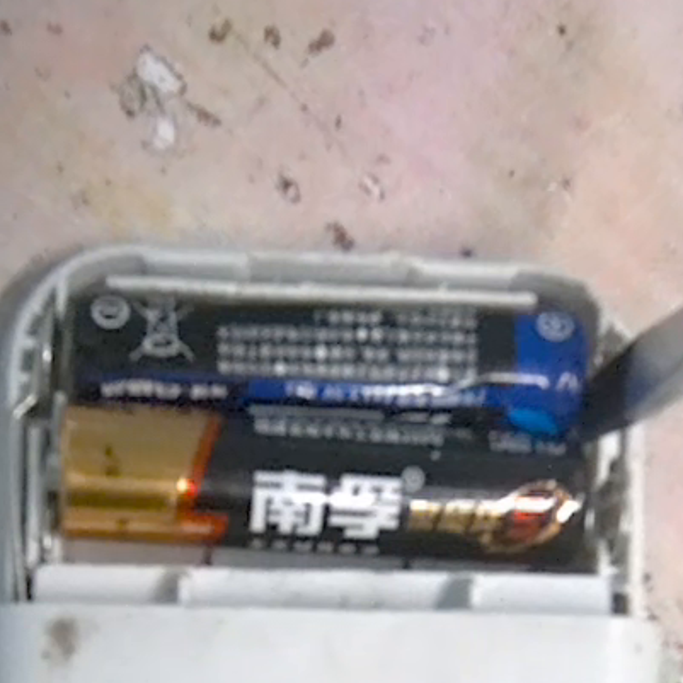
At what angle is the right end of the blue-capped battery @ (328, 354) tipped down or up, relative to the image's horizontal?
1 degree down
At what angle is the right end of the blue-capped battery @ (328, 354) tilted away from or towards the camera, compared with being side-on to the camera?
4 degrees away
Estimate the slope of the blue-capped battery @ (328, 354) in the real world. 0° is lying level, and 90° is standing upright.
8 degrees
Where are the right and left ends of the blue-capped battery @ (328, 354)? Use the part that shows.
(593, 359) and (63, 349)
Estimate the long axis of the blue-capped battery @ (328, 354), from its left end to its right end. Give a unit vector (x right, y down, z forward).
x=1.00, y=0.02, z=0.08
